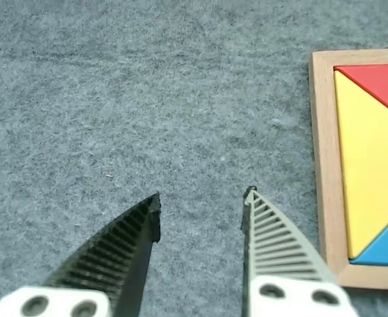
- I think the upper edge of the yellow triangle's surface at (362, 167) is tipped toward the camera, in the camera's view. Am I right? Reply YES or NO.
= NO
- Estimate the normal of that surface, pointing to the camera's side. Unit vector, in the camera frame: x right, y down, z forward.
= [-0.13, -0.24, -0.96]
